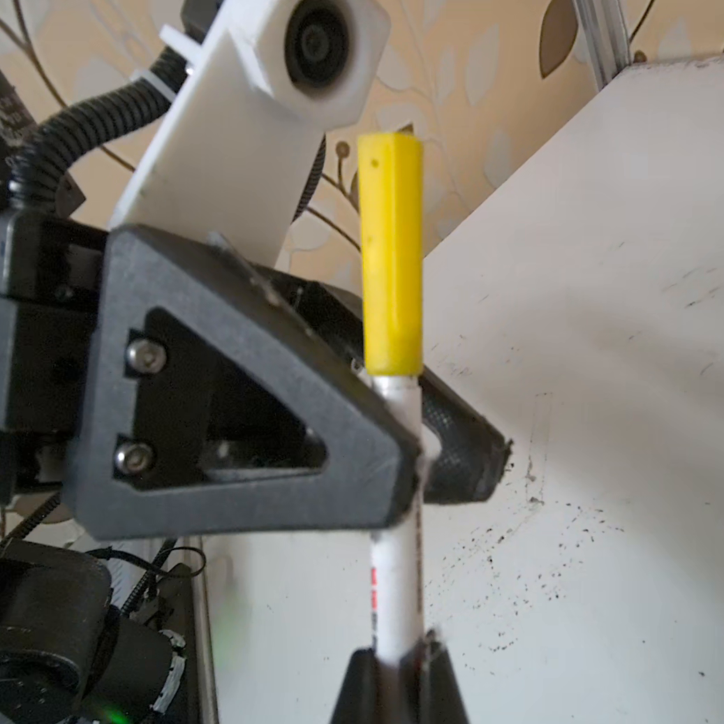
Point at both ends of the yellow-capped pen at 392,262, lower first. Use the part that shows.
397,375 and 388,133
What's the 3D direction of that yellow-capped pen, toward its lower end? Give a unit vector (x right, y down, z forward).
[0.05, 1.00, 0.05]
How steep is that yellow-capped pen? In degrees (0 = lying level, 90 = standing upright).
45 degrees
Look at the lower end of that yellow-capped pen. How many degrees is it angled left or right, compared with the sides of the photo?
right by 2 degrees
